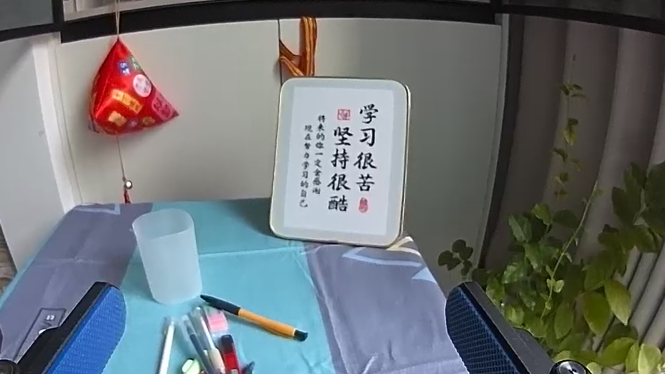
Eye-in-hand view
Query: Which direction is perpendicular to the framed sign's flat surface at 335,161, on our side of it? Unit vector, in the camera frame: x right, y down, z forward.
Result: [-0.14, -0.03, -0.99]
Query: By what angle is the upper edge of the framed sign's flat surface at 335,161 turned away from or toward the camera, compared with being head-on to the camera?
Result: Away from the camera by 5°.
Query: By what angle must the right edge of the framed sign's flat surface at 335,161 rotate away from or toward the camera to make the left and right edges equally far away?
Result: Turn it away from the camera by 8°.
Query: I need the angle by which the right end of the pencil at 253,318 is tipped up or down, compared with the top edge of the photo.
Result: Down by 22°.
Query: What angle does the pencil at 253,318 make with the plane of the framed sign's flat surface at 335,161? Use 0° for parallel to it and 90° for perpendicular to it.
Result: 7°.
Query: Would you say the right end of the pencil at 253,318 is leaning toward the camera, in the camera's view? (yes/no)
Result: Yes.
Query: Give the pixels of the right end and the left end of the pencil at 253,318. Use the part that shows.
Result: 306,338 and 201,295
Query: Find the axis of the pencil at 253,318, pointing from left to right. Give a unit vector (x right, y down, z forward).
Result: [0.93, 0.24, -0.26]
